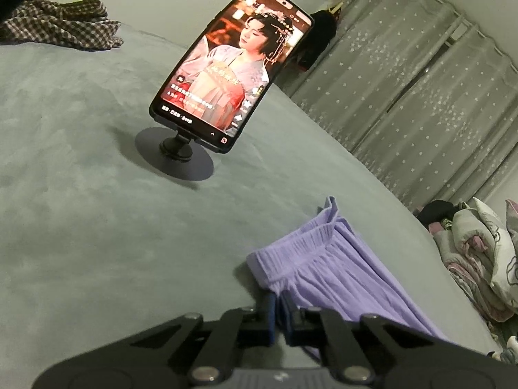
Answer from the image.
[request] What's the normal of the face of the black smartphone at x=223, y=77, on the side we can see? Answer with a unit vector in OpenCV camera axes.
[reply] [0.38, 0.17, -0.91]
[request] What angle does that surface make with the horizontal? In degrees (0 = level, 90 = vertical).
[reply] 63°.
